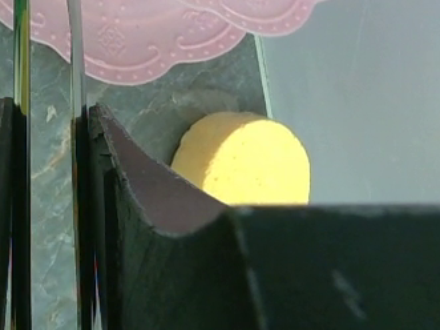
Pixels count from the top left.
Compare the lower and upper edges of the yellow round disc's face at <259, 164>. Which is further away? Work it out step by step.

Normal (right, down, forward): (0.66, 0.18, -0.73)
Result: lower

